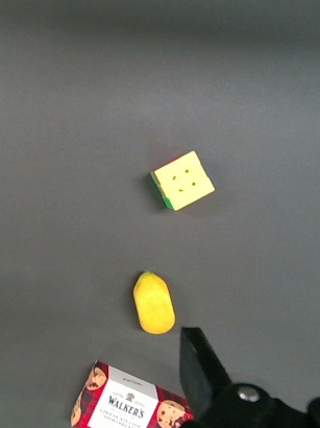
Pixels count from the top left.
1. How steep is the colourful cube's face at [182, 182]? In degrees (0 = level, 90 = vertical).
1 degree
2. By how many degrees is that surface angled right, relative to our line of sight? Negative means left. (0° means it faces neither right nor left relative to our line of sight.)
14
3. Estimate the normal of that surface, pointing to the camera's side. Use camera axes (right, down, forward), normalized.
x=0.18, y=0.08, z=-0.98
